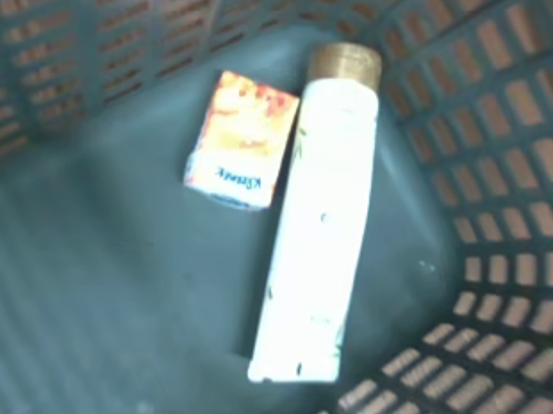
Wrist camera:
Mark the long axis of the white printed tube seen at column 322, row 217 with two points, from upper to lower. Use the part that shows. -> column 348, row 43 and column 296, row 389
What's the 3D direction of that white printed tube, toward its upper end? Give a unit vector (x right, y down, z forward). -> x=0.15, y=-0.98, z=0.08
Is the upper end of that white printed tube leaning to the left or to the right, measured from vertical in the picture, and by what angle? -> 9 deg right
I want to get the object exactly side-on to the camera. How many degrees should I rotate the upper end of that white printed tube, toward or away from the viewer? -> turn it 5 deg toward the viewer
